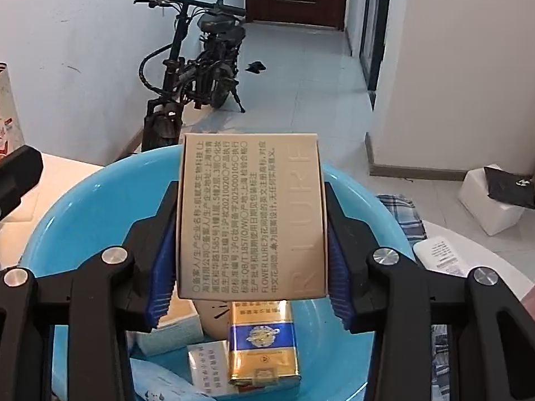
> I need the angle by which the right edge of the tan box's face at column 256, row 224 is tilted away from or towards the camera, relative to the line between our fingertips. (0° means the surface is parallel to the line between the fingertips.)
Away from the camera by 1 deg.
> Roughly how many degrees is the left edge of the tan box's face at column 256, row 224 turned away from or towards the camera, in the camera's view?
Towards the camera by 3 deg.
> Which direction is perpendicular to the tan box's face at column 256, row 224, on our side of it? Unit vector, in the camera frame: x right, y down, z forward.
x=0.08, y=-0.17, z=-0.98
